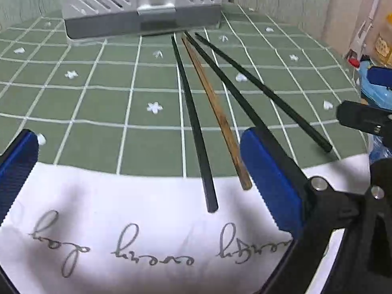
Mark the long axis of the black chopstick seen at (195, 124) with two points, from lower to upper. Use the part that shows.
(214, 212) and (171, 35)

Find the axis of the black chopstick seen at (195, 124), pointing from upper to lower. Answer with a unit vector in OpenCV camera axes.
x=0.18, y=0.79, z=-0.59

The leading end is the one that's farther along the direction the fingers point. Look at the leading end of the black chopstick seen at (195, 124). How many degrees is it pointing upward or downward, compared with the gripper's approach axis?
Upward by 18 degrees.

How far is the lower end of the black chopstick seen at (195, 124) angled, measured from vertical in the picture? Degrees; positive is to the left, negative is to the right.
-13

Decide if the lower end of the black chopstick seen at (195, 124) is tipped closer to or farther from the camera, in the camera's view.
Closer to the camera.

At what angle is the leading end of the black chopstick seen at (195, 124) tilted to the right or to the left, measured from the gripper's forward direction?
0 degrees.

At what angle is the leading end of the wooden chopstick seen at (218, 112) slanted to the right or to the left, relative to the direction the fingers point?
To the left by 3 degrees.

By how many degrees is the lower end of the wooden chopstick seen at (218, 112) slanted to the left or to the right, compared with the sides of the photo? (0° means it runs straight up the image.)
To the right by 23 degrees.

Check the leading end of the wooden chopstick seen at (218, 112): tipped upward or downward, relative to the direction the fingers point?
Upward.

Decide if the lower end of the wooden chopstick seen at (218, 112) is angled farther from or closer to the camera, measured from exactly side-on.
Closer to the camera.

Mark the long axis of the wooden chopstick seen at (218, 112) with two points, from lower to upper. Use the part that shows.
(248, 189) and (183, 35)

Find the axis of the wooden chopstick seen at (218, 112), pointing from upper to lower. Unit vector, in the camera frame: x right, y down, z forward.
x=0.23, y=0.78, z=-0.58

